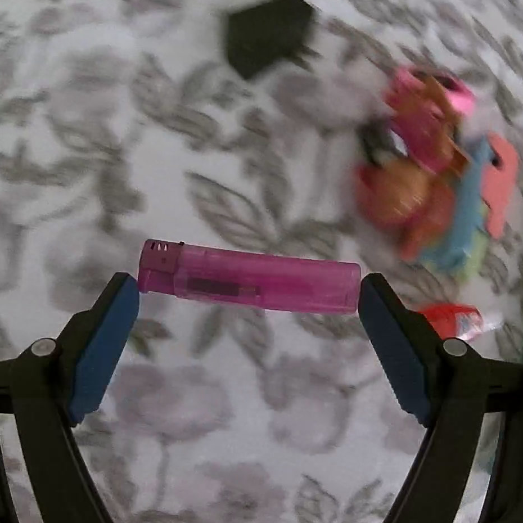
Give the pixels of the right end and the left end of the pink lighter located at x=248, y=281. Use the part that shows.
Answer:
x=358, y=293 and x=139, y=263
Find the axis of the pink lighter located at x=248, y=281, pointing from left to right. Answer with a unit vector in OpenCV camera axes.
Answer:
x=0.99, y=0.14, z=0.06
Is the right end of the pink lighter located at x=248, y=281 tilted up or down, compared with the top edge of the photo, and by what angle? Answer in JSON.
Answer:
{"direction": "down", "degrees": 8}
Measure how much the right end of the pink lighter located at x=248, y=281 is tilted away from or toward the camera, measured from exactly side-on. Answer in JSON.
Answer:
{"direction": "away", "degrees": 2}
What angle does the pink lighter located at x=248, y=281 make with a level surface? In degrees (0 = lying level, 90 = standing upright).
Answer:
1 deg
